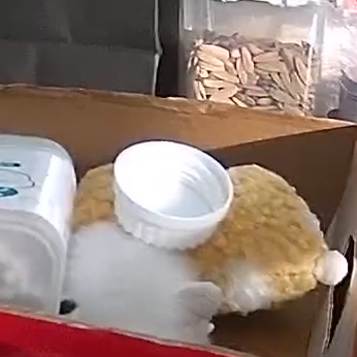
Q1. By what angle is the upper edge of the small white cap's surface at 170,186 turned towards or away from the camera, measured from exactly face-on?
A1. 48 degrees away from the camera.

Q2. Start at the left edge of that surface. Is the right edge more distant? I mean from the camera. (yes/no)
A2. Yes.

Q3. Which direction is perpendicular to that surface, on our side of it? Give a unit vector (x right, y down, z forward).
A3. (0.19, -0.73, -0.65)

